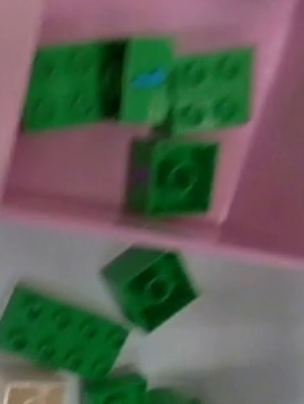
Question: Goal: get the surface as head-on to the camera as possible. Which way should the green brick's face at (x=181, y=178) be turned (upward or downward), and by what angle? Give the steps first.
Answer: Normal (right, down, forward): x=0.39, y=0.21, z=-0.90
Result: Turn it up by 12 deg.

